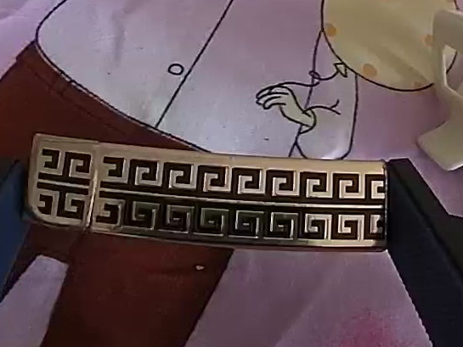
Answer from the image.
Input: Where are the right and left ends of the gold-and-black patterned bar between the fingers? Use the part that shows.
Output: column 387, row 211 and column 28, row 175
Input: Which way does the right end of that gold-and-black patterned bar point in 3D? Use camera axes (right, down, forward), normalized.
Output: [1.00, 0.09, 0.02]
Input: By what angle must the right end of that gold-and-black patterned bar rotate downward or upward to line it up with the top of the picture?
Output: Turn it 6 degrees up.
